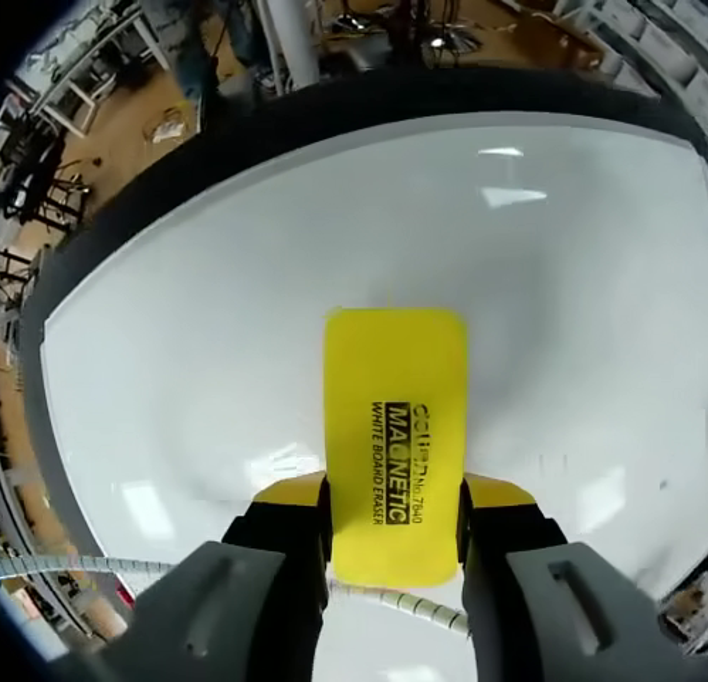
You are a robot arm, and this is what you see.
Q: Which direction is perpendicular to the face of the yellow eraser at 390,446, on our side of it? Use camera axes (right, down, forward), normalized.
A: x=-0.13, y=-0.12, z=-0.98
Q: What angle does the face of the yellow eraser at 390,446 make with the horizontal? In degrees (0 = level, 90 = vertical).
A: 5°
